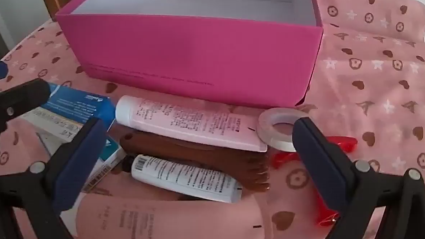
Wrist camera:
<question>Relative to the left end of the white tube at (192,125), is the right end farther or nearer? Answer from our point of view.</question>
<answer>nearer</answer>
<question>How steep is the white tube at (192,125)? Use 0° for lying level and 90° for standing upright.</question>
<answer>6 degrees</answer>
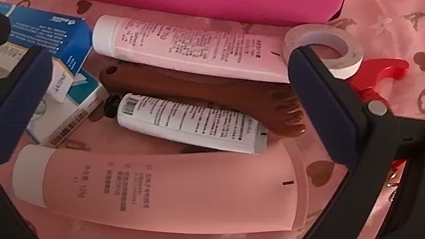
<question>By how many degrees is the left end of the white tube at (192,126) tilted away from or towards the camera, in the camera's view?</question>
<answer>away from the camera by 8 degrees</answer>
